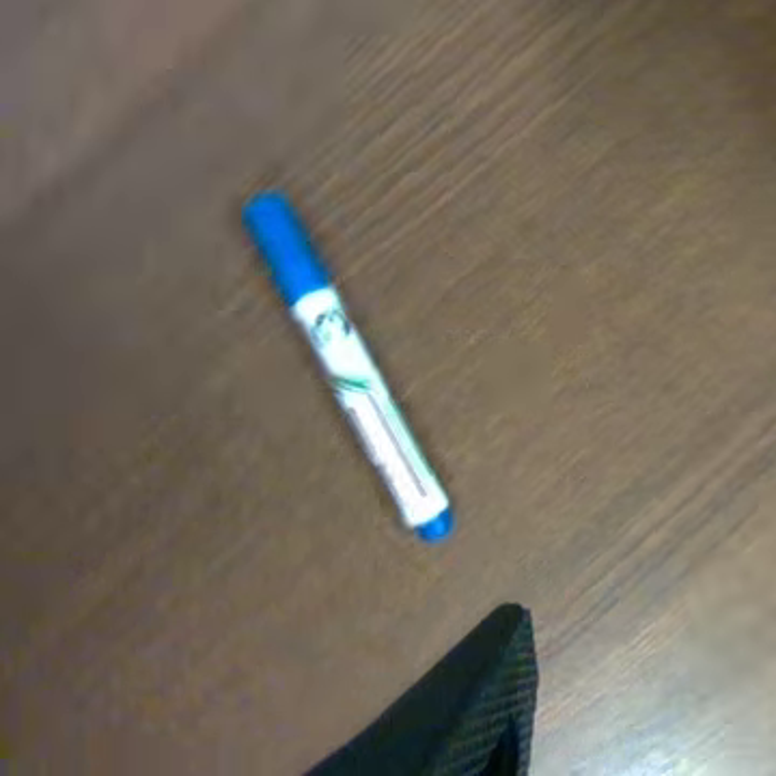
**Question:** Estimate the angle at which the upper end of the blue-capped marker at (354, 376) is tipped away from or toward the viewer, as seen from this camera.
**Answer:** 7 deg away

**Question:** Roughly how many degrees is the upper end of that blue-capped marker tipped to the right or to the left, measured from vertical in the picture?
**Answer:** 28 deg left

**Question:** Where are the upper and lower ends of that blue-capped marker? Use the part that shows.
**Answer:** (256, 195) and (442, 539)

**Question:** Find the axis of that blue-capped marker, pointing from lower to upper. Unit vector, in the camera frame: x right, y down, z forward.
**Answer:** [-0.44, -0.89, 0.09]

